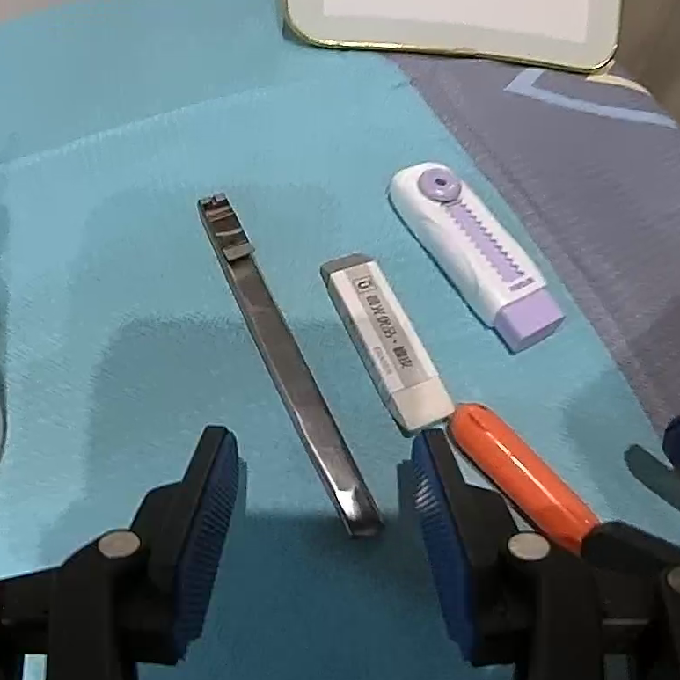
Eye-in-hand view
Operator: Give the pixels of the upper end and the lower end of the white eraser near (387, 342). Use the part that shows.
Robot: (342, 255) and (431, 429)
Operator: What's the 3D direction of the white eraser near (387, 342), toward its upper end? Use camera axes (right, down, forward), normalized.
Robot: (-0.38, -0.82, 0.43)
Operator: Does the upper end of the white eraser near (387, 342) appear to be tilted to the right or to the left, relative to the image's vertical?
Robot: to the left
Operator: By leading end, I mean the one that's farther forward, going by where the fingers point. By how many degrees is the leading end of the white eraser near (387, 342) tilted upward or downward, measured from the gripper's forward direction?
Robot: 43° upward
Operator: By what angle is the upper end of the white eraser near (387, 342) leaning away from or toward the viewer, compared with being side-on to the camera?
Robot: 24° away from the viewer
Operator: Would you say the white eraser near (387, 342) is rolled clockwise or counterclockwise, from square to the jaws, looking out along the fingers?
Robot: counterclockwise
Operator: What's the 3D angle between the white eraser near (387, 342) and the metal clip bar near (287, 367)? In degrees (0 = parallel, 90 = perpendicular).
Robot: 3°
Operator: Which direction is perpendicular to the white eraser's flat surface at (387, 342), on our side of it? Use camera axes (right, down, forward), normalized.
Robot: (0.04, -0.48, -0.88)
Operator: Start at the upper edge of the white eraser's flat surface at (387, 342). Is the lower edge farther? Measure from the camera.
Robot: nope
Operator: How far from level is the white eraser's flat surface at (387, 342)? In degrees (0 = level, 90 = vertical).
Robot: 2°
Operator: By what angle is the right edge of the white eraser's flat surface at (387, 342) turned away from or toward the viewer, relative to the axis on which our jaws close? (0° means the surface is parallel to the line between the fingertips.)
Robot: 1° away from the viewer
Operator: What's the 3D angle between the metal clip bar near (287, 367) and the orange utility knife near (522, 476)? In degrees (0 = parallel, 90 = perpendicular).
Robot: 13°
